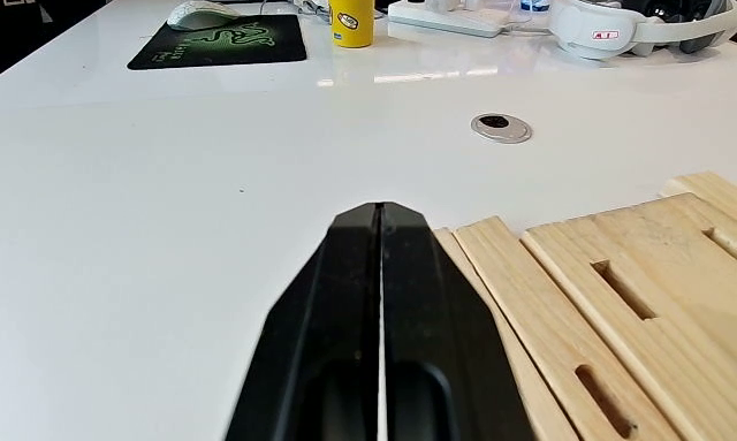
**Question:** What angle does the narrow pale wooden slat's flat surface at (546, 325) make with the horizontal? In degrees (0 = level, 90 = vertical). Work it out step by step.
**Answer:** Normal (right, down, forward): x=0.01, y=-0.73, z=-0.69
Up: x=0.00, y=-0.72, z=-0.69
Result: 1°

